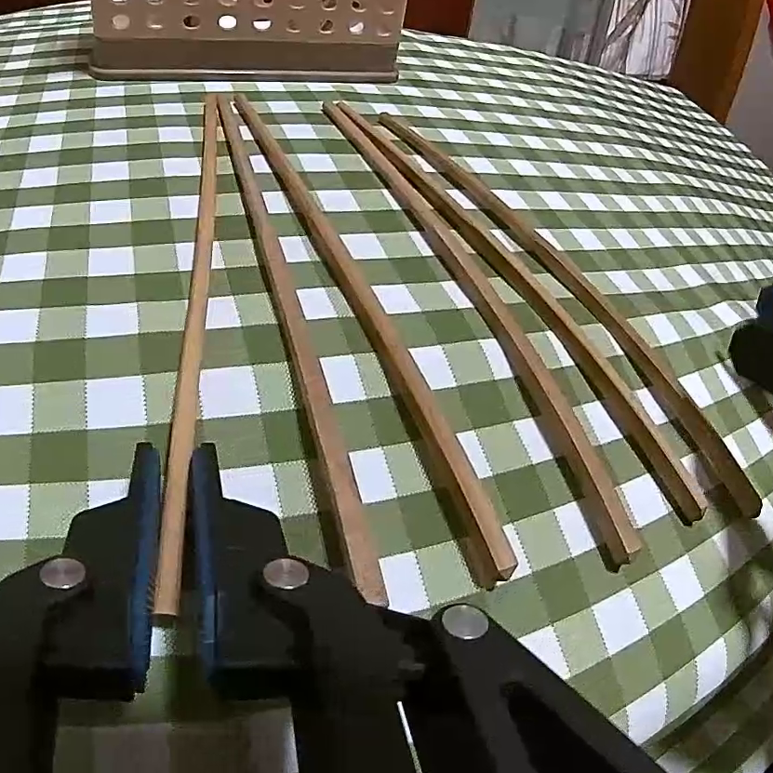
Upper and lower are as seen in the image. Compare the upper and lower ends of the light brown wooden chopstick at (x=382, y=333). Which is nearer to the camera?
the lower end
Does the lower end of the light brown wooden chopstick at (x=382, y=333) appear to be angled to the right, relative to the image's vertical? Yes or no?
yes
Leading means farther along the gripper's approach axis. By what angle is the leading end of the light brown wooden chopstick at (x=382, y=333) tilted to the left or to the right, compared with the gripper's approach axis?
to the left by 11°
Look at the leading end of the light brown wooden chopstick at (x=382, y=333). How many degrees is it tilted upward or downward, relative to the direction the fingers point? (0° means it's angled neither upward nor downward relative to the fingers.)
upward by 30°
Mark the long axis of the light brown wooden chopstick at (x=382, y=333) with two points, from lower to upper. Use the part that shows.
(x=503, y=579) and (x=235, y=99)
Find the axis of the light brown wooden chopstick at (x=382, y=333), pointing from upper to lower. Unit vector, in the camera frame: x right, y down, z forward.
(0.40, 0.76, -0.50)
